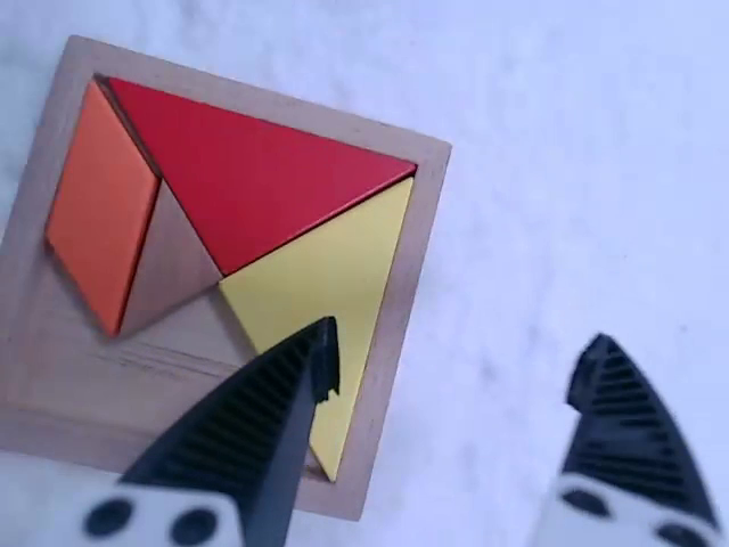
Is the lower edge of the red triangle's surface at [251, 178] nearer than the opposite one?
yes
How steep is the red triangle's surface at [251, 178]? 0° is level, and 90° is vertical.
1 degree
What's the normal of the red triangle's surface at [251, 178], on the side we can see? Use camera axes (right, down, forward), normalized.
x=0.08, y=-0.10, z=-0.99
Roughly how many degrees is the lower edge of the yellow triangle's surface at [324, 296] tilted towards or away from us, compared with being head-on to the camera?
1 degree towards us
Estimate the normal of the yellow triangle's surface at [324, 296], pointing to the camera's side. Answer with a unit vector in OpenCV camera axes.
x=0.10, y=-0.07, z=-0.99
